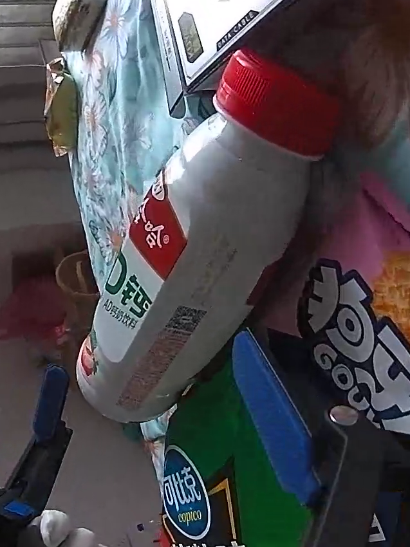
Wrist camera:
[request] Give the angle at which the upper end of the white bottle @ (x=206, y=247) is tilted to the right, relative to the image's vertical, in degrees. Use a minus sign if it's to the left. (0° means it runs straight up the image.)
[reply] 29
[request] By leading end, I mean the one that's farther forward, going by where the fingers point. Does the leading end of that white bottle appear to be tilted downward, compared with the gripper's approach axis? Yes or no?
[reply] Yes.
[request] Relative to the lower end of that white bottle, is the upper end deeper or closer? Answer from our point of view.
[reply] Closer.
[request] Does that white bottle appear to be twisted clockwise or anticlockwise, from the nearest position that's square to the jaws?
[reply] Clockwise.
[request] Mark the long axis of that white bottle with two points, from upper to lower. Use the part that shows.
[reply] (x=293, y=72) and (x=106, y=416)
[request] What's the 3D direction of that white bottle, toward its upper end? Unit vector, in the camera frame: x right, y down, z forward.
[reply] [0.41, -0.71, -0.57]
